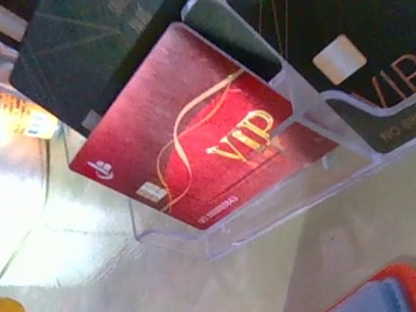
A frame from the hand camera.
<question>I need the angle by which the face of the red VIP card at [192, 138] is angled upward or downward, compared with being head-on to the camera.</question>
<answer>Downward by 53 deg.</answer>
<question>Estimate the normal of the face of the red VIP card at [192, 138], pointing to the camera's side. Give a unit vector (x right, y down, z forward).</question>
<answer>[-0.22, 0.79, -0.57]</answer>
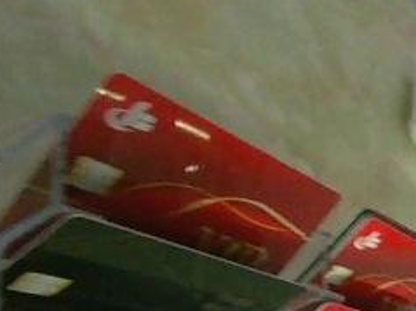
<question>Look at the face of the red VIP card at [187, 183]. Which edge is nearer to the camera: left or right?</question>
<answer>The left edge.</answer>
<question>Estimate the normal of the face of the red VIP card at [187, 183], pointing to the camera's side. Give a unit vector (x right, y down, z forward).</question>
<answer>[0.42, 0.54, -0.73]</answer>
